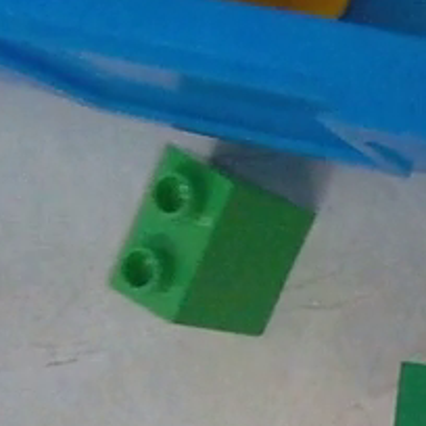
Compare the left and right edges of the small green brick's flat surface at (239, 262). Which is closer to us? left
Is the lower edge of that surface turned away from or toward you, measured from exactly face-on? away
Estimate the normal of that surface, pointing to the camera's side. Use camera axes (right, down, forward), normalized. [0.65, 0.40, -0.65]
